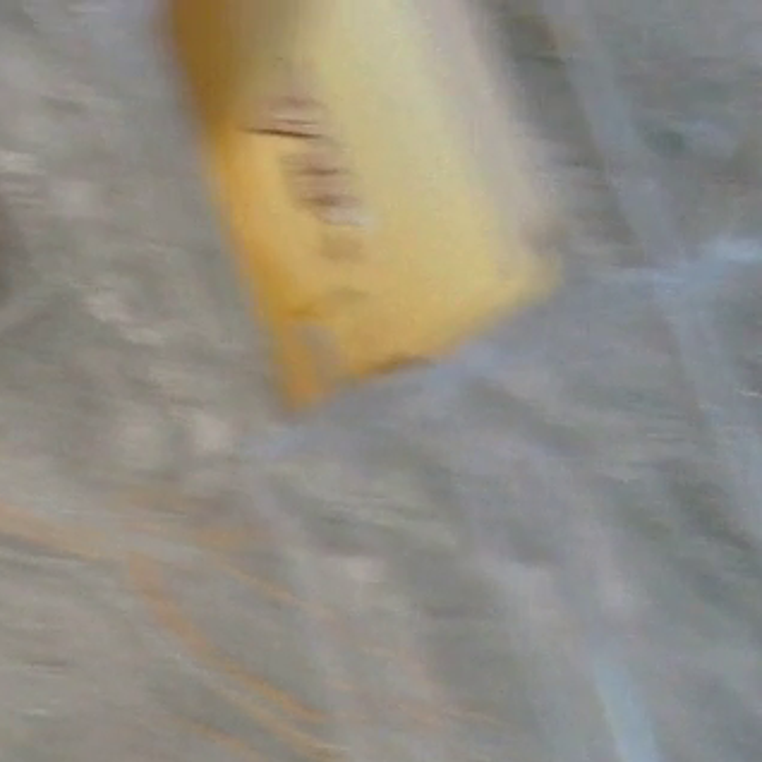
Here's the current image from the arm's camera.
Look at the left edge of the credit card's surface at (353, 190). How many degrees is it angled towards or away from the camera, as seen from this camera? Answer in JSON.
{"direction": "away", "degrees": 51}
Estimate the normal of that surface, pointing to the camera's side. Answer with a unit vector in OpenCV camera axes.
x=-0.75, y=0.14, z=-0.64
